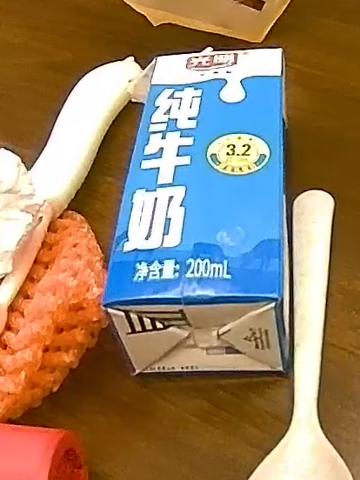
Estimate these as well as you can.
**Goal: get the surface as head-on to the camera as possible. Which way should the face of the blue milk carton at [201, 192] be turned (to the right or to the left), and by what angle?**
turn it right by 12 degrees

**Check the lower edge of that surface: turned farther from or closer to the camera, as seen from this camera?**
closer

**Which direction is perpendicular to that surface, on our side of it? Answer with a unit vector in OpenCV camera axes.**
(-0.18, -0.63, -0.75)

